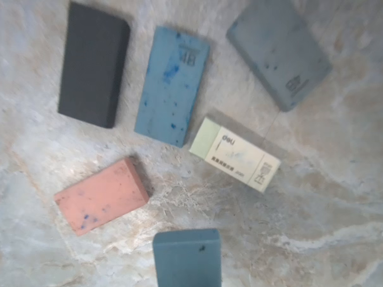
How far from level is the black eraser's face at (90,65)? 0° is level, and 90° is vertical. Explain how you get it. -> Normal (right, down, forward): (-0.01, 0.07, -1.00)
Up: (-0.03, 0.07, -1.00)
Result: 1 degree
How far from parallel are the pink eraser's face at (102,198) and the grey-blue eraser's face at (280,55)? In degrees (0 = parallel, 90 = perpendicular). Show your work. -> Normal (right, down, forward): (-0.03, 0.07, -1.00)
Other normal: (-0.05, 0.06, -1.00)
Result: 1 degree
